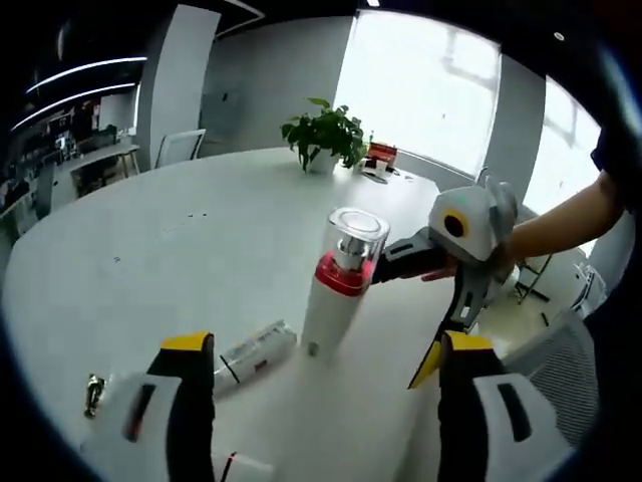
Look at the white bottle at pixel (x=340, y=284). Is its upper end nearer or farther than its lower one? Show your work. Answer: Ends: upper (x=364, y=211); lower (x=313, y=356)
Axis, lower to upper (right, down, forward): x=0.22, y=-0.87, z=-0.45
Result: nearer
